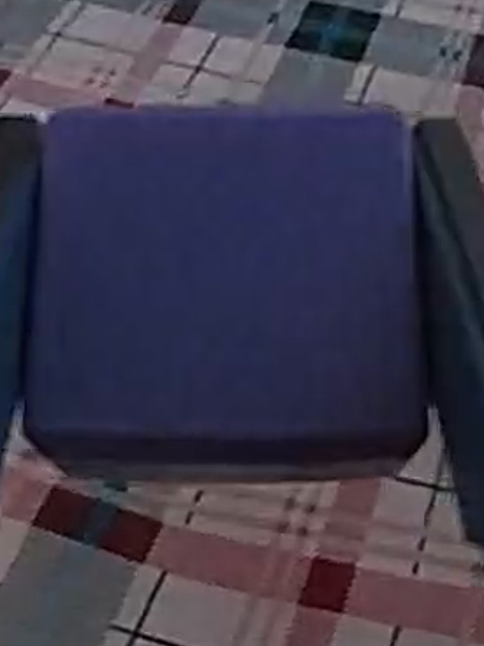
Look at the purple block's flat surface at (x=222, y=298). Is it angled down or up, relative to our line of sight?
up

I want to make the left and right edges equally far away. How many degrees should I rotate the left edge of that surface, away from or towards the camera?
turn it towards the camera by 2°

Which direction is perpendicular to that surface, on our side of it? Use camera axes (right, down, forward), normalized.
[-0.01, -0.24, -0.97]

